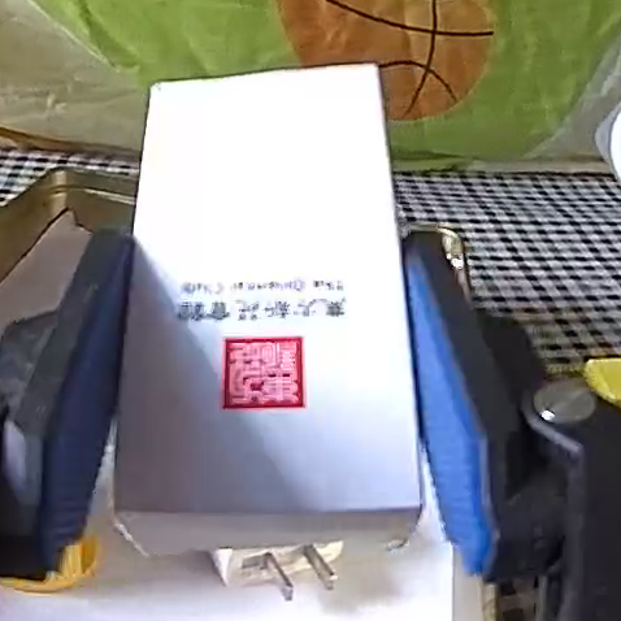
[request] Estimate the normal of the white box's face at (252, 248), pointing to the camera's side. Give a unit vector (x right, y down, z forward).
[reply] [-0.04, -0.42, -0.91]
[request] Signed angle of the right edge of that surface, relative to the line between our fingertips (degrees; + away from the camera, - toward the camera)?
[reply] -6
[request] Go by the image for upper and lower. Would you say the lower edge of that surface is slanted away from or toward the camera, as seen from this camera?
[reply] Toward the camera
